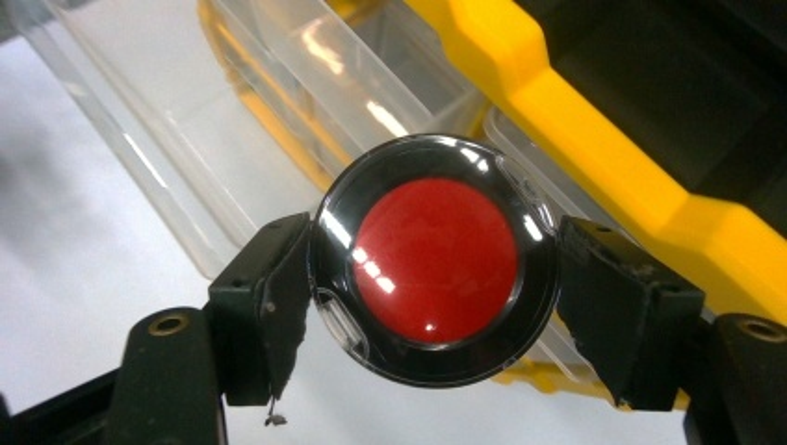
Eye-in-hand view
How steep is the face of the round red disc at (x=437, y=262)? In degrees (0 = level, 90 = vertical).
13°.

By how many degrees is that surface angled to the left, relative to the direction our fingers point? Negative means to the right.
1

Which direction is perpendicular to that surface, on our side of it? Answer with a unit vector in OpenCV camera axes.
(-0.01, -0.11, -0.99)

